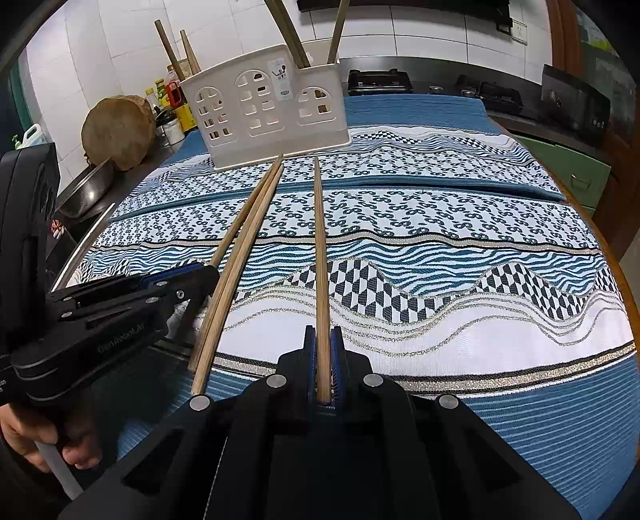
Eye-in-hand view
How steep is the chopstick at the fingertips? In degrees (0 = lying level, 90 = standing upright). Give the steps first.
Ends: upper column 317, row 157; lower column 325, row 404
Axis, lower to upper (right, down, forward): [-0.02, -0.74, 0.67]
Up: [-0.18, -0.64, -0.75]
Result: 1 deg

